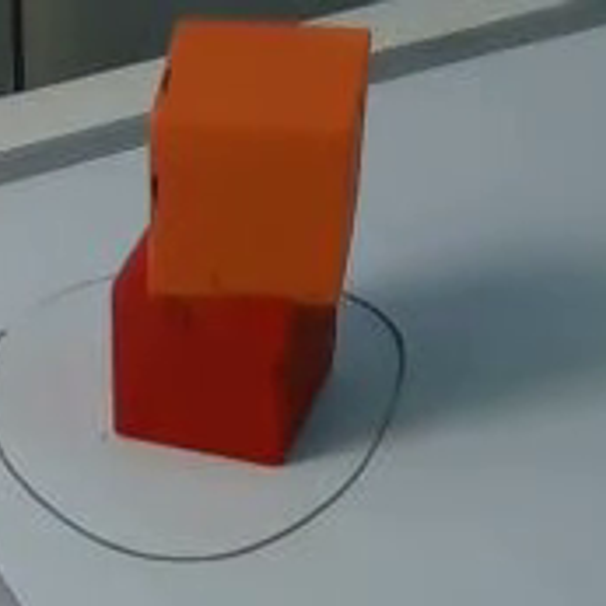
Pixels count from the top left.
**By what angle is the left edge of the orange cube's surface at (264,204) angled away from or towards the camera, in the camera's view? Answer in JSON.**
{"direction": "away", "degrees": 11}

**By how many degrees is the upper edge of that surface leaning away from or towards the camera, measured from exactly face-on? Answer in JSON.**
{"direction": "towards", "degrees": 30}

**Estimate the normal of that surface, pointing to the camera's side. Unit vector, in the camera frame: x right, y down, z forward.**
x=-0.15, y=0.53, z=-0.83

